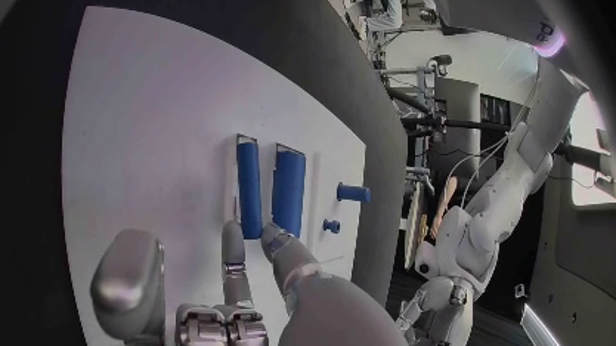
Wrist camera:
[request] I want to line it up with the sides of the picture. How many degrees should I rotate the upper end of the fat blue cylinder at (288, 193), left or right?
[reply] turn it 2 deg left
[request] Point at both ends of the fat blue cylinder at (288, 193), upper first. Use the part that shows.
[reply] (290, 150) and (286, 235)
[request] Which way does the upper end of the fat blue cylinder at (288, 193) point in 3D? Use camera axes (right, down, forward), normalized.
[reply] (0.07, -1.00, 0.05)
